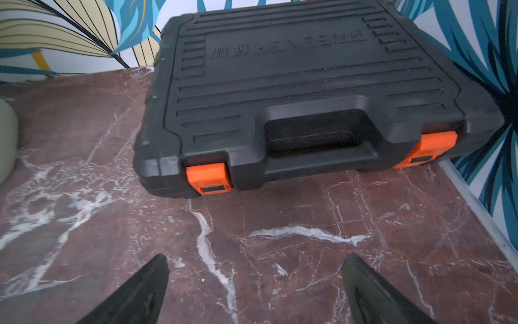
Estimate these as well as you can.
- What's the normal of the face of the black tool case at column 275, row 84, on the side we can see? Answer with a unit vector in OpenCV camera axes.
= (-0.02, -0.49, -0.87)
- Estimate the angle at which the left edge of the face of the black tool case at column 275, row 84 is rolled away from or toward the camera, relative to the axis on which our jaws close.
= 2° away
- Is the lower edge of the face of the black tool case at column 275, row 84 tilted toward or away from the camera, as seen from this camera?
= Toward
